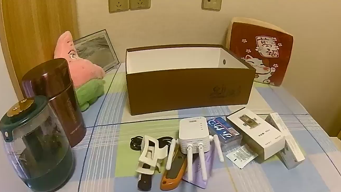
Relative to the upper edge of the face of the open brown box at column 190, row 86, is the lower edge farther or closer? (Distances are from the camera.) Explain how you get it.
Normal (right, down, forward): [0.19, 0.51, -0.84]
Result: farther
